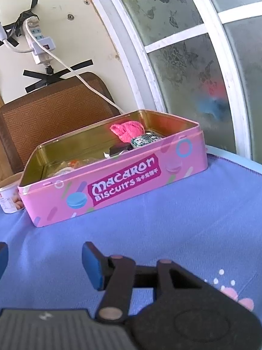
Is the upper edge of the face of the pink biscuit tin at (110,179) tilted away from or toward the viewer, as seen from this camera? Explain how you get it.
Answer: Normal (right, down, forward): x=0.28, y=0.36, z=-0.89
Result: toward
